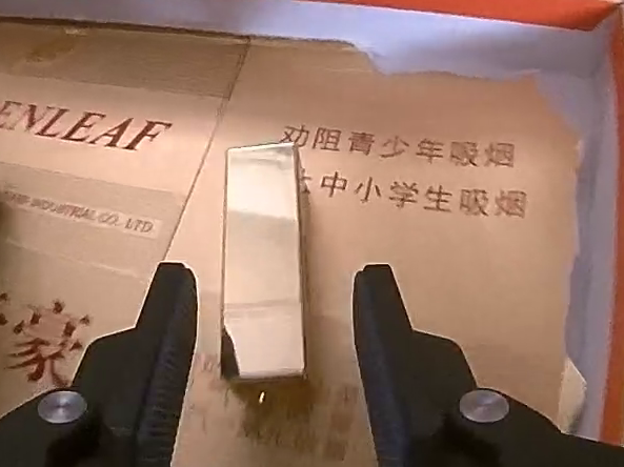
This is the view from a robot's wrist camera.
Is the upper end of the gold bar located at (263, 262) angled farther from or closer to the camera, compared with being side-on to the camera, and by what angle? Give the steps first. Ends: upper (265, 144); lower (262, 381)
Axis, lower to upper (right, down, forward): (-0.03, -0.88, 0.47)
Result: 26° farther
